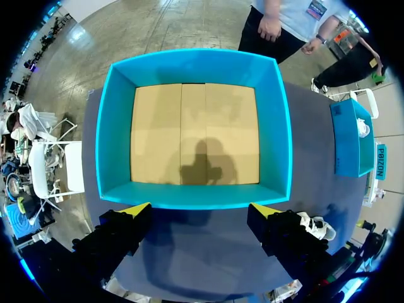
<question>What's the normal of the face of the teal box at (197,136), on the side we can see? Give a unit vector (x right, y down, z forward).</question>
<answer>[0.02, -0.02, -1.00]</answer>
